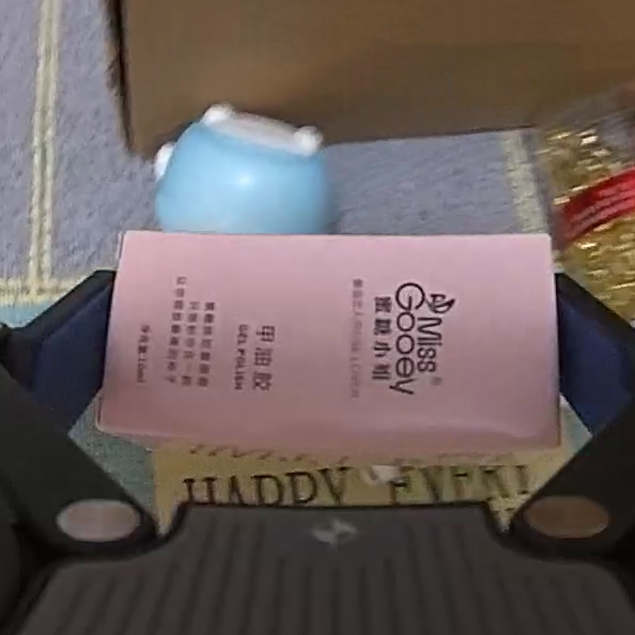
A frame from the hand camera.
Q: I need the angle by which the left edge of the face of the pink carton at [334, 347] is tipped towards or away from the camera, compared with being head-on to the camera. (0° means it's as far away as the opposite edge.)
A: away by 2°
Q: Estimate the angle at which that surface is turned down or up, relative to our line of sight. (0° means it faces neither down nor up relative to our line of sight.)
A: up by 5°
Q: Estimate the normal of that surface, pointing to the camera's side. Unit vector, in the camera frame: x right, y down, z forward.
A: (-0.05, -0.12, -0.99)
